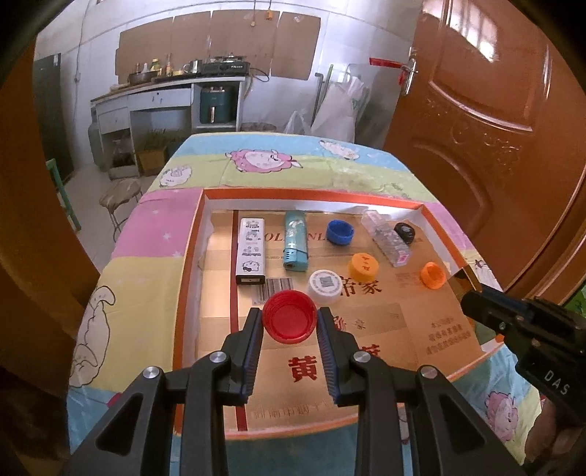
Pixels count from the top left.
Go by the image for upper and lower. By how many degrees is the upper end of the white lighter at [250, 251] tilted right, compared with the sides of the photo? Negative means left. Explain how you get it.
Ends: upper [251, 218]; lower [250, 285]
Result: 1
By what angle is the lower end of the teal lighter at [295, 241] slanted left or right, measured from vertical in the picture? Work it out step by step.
Ends: lower [295, 272]; upper [295, 210]
Result: 0 degrees
